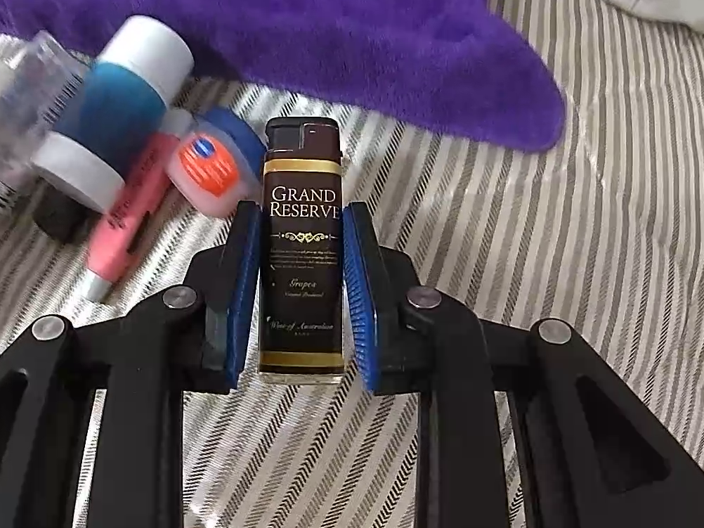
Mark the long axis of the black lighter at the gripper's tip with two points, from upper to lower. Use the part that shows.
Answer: (x=304, y=116) and (x=299, y=375)
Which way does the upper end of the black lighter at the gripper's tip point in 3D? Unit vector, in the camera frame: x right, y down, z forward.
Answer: [-0.02, -0.98, 0.17]
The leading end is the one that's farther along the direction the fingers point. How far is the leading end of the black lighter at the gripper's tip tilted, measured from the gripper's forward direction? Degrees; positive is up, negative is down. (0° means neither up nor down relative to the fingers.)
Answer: 44
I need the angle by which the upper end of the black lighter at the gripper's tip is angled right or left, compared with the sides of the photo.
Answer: right by 1°
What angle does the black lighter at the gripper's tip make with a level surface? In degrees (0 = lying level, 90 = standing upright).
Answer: 0°
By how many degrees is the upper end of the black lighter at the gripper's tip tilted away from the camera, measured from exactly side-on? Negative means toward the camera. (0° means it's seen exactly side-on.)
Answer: 14
